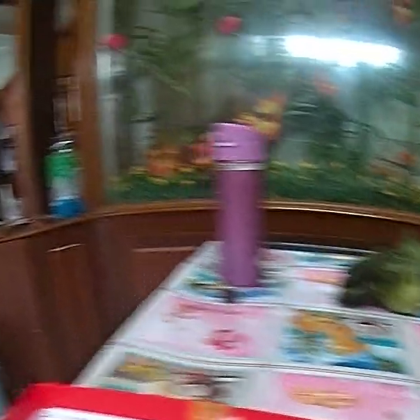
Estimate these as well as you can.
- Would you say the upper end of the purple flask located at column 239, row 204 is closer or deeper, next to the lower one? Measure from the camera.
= closer
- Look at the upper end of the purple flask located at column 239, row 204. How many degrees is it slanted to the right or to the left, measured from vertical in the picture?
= left by 1 deg
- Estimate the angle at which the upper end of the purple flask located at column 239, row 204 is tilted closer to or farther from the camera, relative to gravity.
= 0 deg
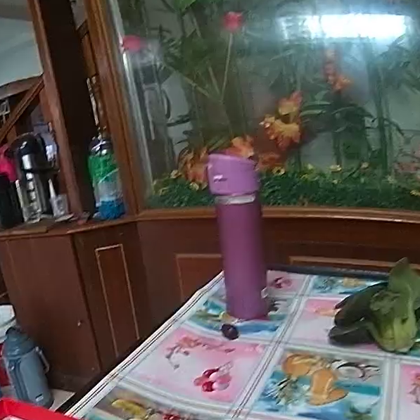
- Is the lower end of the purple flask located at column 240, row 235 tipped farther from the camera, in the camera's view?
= yes
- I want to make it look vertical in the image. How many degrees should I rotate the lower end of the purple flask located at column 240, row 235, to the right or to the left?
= turn it left by 5 deg
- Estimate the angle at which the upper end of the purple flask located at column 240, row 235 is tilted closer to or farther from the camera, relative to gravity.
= 0 deg
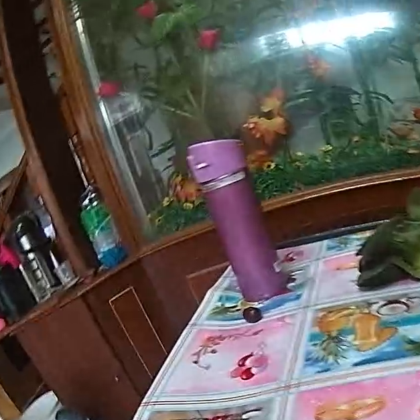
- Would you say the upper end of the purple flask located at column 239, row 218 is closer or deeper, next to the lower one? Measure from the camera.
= closer
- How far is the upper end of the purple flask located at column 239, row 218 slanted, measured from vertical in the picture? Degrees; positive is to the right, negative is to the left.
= -19
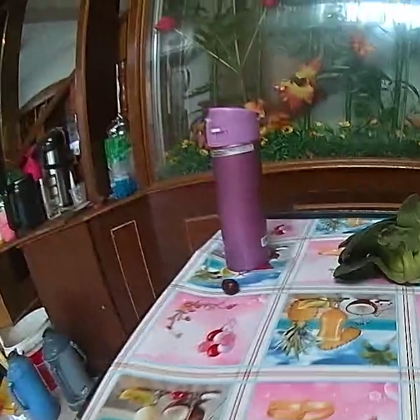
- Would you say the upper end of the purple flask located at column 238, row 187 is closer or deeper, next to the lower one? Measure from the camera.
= closer
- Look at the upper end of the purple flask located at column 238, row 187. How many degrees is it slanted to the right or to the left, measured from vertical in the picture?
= left by 6 deg
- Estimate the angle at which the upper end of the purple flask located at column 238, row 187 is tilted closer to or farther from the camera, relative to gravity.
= closer by 1 deg
